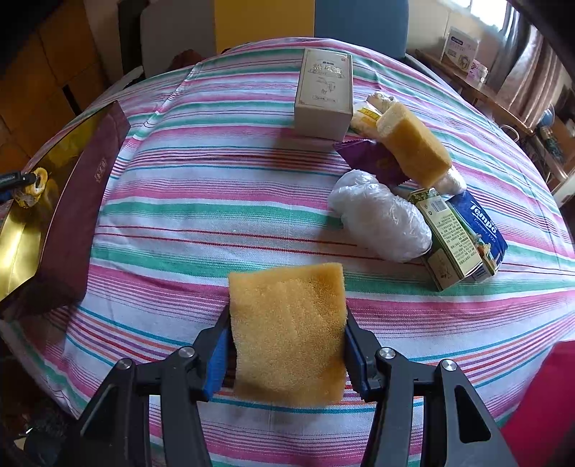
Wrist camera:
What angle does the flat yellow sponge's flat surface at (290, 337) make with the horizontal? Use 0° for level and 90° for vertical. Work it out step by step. Normal (right, down, forward): [-0.03, -0.36, -0.93]
Up: [0.02, -0.51, -0.86]
Result: 10 deg
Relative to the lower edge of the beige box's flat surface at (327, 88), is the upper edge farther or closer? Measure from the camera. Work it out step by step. Normal (right, down, forward): [-0.01, -0.09, -1.00]
Result: farther
